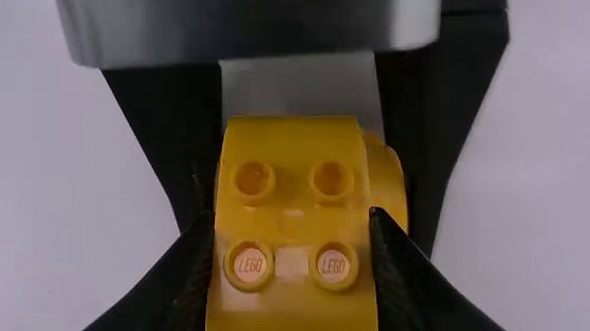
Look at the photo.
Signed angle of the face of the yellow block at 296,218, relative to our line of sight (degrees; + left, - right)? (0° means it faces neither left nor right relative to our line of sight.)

0

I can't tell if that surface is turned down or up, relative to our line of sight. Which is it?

up

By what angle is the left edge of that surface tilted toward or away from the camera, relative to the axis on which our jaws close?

0°

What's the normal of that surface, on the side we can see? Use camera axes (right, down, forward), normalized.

x=0.00, y=-0.37, z=-0.93

